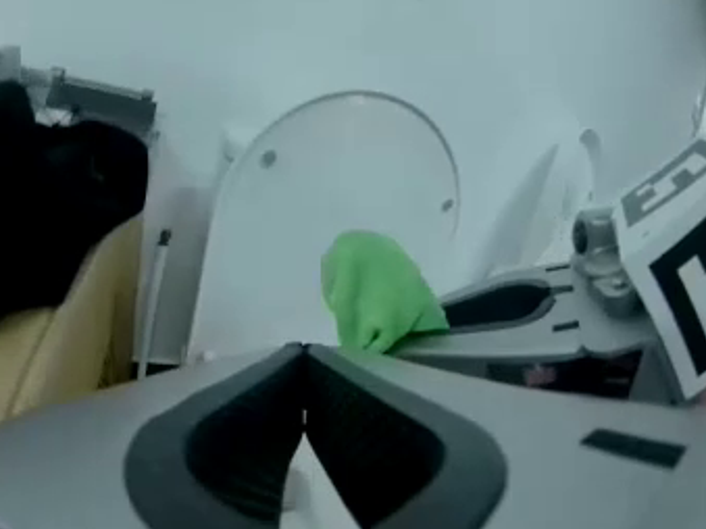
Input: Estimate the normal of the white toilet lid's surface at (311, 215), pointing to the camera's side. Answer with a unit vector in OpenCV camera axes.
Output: x=0.44, y=0.50, z=-0.75
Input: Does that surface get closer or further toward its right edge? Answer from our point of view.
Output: further
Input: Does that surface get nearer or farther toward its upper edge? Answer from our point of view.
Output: nearer
